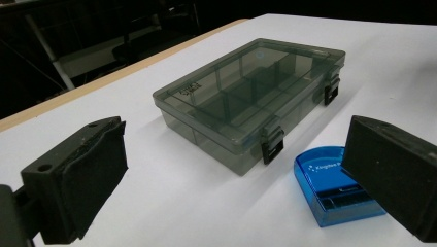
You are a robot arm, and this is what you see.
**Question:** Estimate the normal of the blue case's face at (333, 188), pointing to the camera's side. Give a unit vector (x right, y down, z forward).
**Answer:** [-0.15, -0.79, -0.60]

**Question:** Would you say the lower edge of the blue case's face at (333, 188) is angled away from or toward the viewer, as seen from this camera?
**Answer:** Toward the viewer.

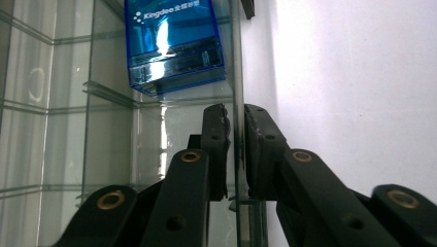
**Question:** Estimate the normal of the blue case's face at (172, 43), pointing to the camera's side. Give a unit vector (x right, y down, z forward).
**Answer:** [-0.15, -0.10, -0.98]

